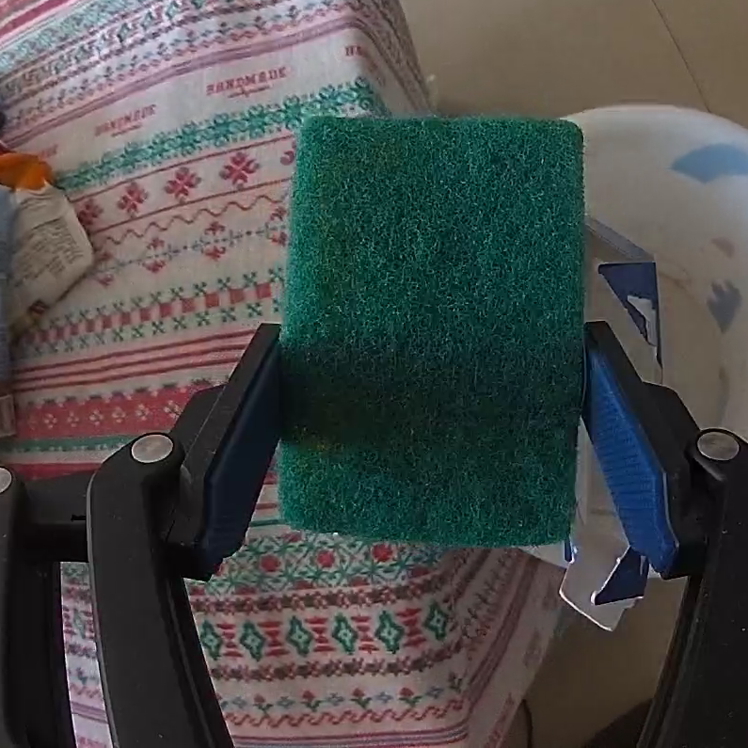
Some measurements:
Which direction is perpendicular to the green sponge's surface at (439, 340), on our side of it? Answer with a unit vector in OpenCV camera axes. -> (-0.20, 0.12, -0.97)
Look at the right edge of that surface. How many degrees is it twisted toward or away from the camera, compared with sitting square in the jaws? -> 5° toward
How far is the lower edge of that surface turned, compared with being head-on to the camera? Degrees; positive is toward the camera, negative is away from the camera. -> -4
